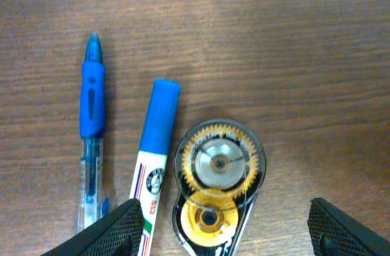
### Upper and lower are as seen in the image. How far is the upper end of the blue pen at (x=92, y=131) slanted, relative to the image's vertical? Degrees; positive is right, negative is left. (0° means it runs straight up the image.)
1

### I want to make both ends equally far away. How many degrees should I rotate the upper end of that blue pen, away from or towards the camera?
turn it towards the camera by 2°

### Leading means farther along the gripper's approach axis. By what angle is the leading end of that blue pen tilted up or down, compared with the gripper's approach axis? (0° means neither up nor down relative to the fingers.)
up by 61°

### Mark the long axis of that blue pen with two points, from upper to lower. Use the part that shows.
(x=93, y=34) and (x=91, y=229)

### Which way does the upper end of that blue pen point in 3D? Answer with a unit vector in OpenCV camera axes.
(-0.01, -1.00, 0.05)

